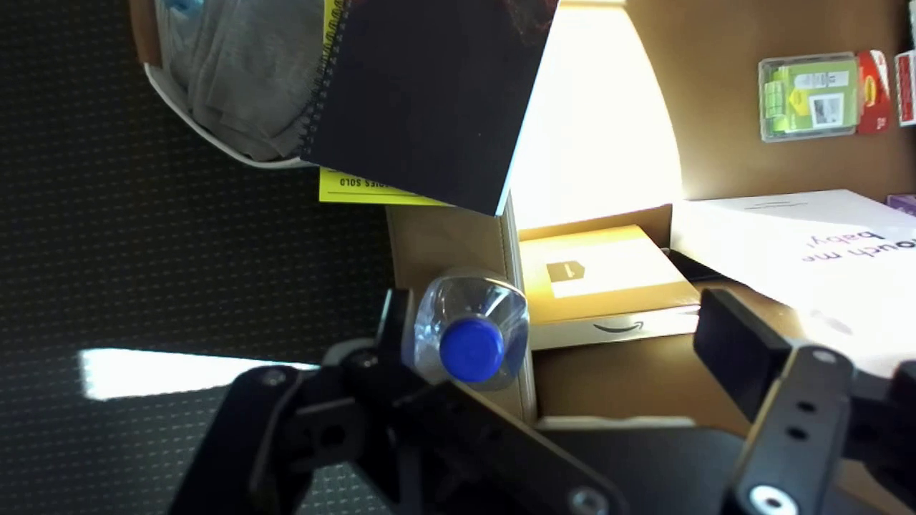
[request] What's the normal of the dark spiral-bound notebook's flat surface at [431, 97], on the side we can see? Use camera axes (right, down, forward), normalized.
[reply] (-0.02, 0.04, -1.00)
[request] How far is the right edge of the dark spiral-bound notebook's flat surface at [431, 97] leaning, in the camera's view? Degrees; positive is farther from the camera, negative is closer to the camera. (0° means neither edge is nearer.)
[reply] -4
